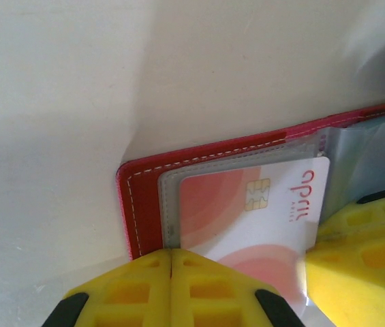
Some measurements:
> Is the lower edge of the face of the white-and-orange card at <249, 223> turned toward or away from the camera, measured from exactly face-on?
away
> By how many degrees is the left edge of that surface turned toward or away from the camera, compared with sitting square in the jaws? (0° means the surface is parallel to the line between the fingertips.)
17 degrees toward
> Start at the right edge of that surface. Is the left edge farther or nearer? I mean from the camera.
nearer
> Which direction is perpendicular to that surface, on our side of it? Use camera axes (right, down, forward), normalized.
(0.37, 0.35, -0.86)
